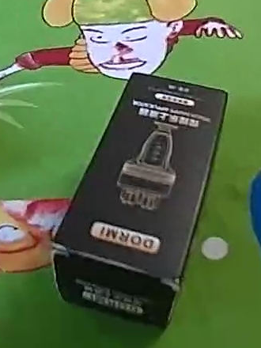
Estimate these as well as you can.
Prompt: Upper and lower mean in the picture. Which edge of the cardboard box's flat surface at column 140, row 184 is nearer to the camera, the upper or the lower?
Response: the lower edge

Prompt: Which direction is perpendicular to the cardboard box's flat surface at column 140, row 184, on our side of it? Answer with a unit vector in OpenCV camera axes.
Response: [0.05, -0.64, -0.77]

